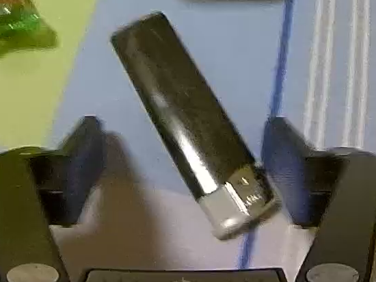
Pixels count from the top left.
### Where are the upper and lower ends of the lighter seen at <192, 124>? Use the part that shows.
<132, 22> and <253, 226>

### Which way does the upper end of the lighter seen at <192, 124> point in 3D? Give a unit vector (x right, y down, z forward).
[-0.48, -0.83, 0.29]

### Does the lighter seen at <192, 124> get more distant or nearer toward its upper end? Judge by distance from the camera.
more distant

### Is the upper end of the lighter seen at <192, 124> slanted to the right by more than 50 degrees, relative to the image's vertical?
no

